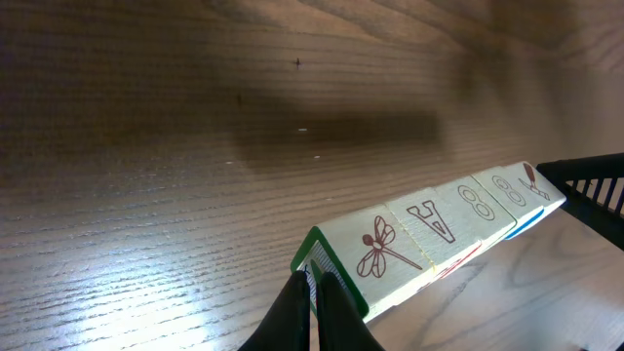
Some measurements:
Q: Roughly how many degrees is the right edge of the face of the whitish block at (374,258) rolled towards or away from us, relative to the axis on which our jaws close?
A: Away from us by 17°.
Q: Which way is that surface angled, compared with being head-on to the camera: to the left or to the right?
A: To the right.
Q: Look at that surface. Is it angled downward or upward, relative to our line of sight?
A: Upward.
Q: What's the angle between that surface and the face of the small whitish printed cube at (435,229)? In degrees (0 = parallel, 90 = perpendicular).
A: 1°.
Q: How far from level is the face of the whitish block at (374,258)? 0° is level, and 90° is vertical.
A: 46°.
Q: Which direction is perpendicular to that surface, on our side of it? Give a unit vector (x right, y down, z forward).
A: x=0.29, y=-0.64, z=-0.71
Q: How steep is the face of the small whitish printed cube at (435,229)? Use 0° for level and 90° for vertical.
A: 46°.
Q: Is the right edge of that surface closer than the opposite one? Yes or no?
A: No.
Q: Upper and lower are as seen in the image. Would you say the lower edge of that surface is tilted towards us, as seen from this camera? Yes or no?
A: Yes.
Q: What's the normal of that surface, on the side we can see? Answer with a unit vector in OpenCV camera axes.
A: x=0.31, y=-0.63, z=-0.71
